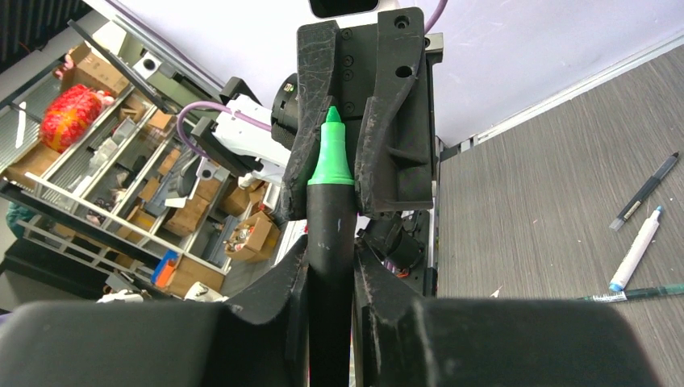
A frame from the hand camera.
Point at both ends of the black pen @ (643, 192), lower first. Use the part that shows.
(612, 229) and (679, 152)
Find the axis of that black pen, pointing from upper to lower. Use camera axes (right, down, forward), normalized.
x=-0.62, y=0.78, z=0.03
